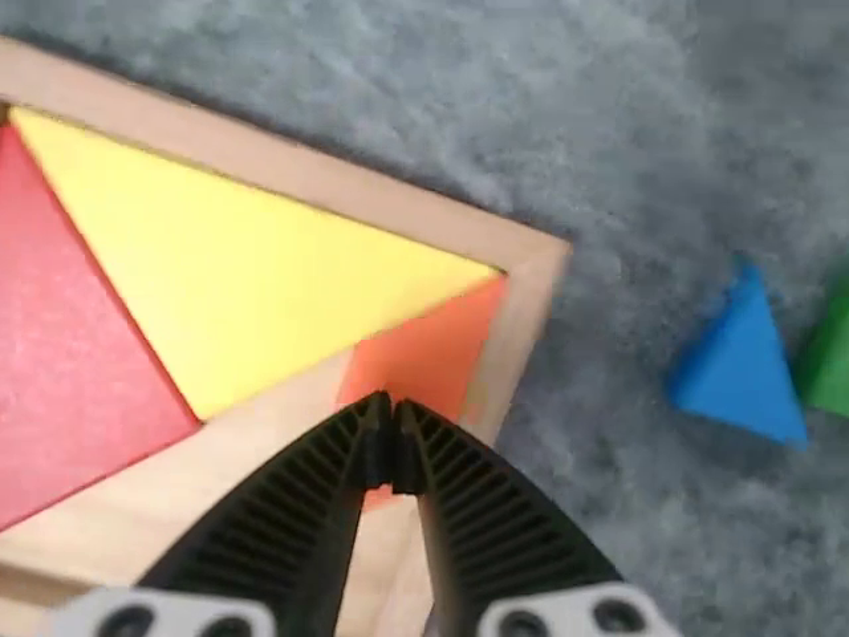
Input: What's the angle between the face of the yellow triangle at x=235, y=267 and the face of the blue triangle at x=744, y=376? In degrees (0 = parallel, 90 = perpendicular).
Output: 3 degrees.
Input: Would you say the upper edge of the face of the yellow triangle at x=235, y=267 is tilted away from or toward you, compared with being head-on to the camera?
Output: Toward.
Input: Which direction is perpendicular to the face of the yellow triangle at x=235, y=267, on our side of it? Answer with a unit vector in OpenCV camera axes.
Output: (0.05, 0.22, -0.97)
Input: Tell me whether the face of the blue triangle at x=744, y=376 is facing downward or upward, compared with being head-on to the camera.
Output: Down.
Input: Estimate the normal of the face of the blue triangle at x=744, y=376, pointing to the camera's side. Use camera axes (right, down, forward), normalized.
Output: (0.04, 0.27, -0.96)
